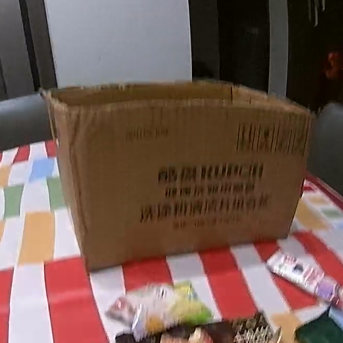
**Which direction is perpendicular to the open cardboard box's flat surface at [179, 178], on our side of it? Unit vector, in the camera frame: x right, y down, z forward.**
x=0.37, y=0.39, z=-0.85

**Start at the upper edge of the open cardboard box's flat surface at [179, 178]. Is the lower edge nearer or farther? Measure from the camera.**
Farther.

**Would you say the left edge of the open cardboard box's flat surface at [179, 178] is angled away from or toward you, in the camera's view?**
Toward.

